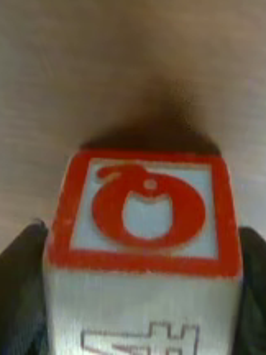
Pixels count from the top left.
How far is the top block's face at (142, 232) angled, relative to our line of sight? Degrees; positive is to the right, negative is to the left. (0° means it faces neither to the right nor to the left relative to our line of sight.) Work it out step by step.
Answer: Normal (right, down, forward): [0.04, -0.74, -0.68]
Result: 4
